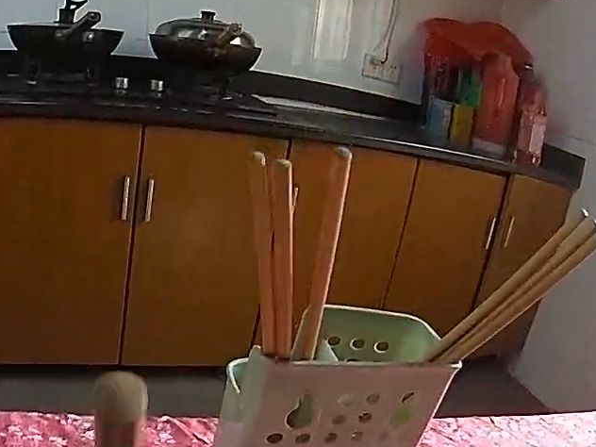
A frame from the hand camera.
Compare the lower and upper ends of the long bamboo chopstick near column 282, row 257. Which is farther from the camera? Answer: lower
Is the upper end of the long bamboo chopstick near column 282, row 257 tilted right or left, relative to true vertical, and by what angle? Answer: 11° left
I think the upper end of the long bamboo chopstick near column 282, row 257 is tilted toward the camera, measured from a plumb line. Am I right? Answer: yes
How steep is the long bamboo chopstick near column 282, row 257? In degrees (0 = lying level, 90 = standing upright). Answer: 62°
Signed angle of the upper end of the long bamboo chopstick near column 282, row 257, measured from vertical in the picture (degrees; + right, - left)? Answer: -2
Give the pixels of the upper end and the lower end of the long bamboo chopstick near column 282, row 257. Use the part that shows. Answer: column 278, row 158 and column 283, row 356
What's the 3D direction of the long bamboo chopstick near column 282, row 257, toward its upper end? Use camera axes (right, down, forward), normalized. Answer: [0.00, -0.75, -0.66]
